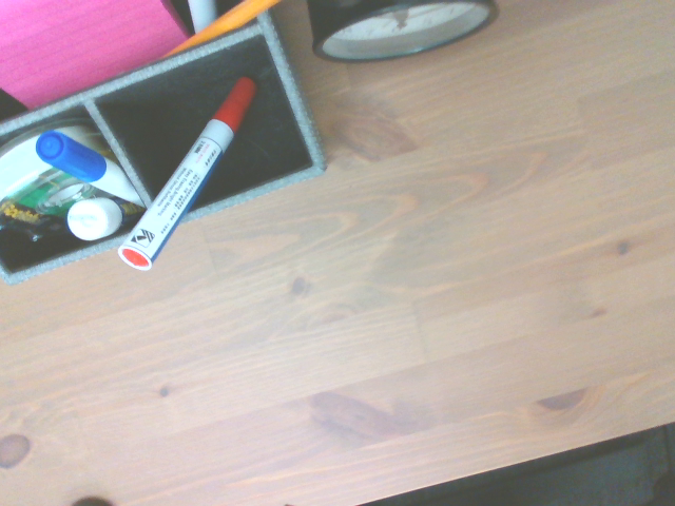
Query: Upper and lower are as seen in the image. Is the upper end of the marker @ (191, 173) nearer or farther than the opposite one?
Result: Farther.
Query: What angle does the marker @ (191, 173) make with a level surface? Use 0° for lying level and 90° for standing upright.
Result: 44°.
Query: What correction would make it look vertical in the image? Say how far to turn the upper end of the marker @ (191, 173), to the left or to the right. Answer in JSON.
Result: {"turn": "left", "degrees": 34}
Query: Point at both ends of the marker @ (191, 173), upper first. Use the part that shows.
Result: (252, 80) and (129, 265)
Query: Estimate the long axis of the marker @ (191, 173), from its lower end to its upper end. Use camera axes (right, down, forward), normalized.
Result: [0.33, -0.76, 0.57]
